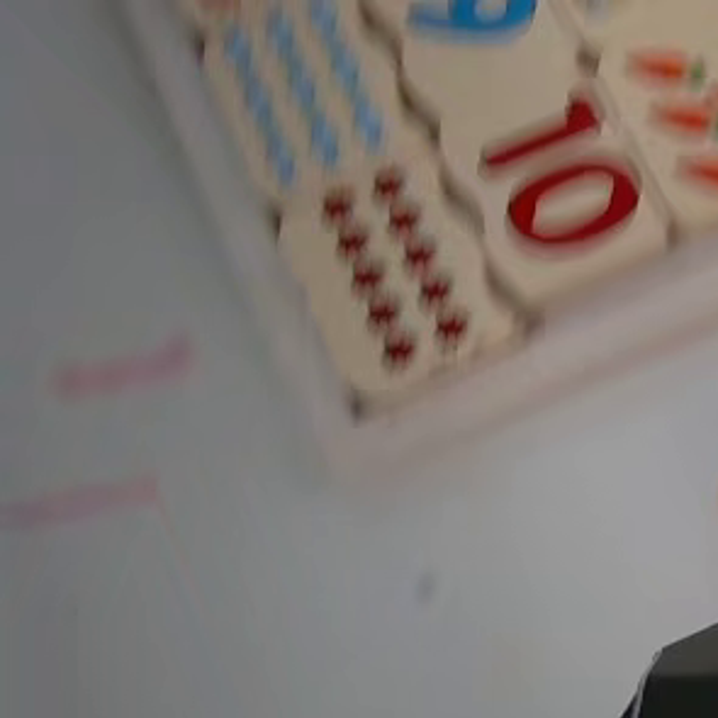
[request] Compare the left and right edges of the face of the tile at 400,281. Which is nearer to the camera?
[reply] Right.
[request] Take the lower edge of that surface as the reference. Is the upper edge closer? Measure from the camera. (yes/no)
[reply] No.
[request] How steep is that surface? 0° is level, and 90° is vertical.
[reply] 2 degrees.
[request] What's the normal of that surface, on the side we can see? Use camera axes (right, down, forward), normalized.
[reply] (-0.39, -0.38, -0.84)
